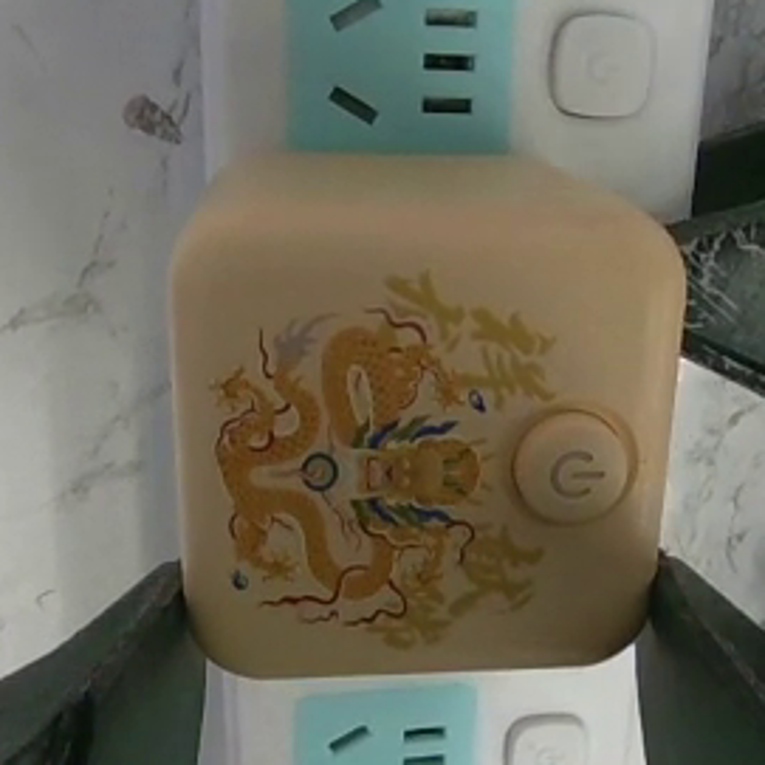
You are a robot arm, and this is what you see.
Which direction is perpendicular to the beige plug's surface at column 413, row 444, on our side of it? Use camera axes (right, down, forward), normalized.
[0.07, 0.27, -0.96]

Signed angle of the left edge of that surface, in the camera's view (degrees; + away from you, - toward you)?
-6

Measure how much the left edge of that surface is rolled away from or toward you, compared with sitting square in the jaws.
Toward me by 7°.

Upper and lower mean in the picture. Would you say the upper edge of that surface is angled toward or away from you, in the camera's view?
Toward me.

